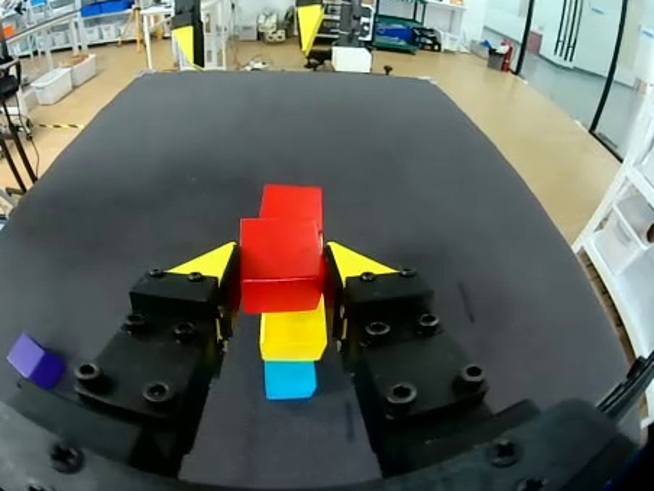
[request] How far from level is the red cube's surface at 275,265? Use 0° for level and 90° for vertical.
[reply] 3 degrees.
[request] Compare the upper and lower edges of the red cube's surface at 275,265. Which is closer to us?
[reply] The lower edge.
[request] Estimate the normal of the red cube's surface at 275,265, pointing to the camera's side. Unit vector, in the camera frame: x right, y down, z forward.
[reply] (0.07, -0.60, -0.80)
